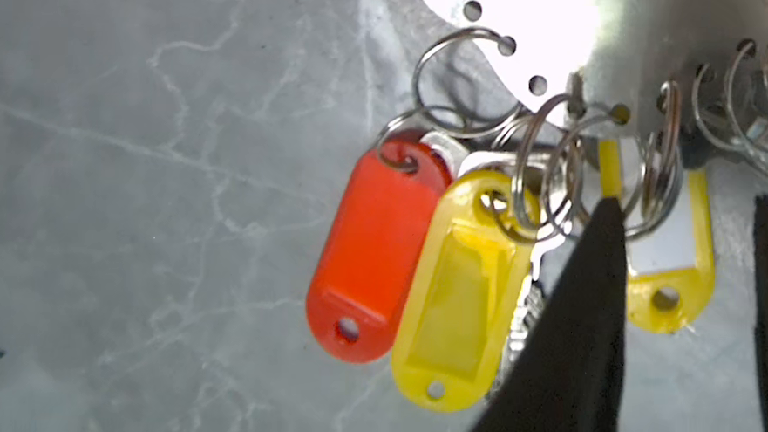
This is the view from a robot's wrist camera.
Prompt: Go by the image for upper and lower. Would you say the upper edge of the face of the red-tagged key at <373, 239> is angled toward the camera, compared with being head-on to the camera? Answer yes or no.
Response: yes

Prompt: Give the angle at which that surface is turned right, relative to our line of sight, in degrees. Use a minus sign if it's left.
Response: -31

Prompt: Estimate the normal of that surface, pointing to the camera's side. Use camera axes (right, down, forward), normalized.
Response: [-0.46, 0.41, -0.78]

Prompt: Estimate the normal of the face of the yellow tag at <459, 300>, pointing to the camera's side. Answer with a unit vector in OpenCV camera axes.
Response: [-0.41, 0.38, -0.83]

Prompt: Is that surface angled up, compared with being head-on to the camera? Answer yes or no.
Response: no

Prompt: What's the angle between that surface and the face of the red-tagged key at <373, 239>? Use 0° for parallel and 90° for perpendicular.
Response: 5 deg

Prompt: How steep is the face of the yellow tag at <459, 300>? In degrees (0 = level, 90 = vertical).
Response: 6 deg

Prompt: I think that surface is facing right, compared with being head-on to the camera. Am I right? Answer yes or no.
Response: no

